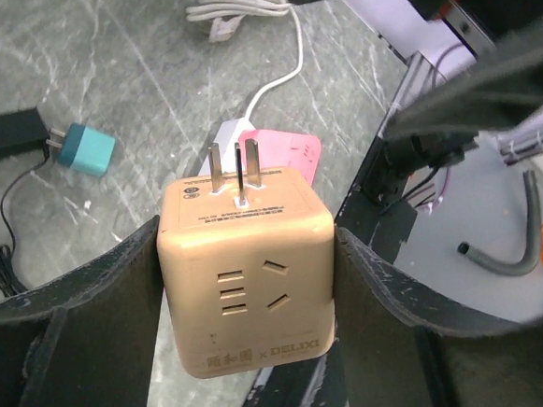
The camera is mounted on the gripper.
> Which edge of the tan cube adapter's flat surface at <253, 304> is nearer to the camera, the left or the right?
Left.
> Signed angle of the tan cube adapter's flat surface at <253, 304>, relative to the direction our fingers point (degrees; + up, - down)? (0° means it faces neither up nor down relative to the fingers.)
29
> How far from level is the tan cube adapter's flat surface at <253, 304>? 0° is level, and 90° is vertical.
45 degrees.
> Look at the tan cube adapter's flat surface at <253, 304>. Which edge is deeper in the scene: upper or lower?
Lower.
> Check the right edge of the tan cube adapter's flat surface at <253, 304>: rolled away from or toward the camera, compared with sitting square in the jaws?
Away.
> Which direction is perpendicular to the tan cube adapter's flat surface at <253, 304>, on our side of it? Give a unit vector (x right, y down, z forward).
x=0.17, y=0.41, z=-0.90
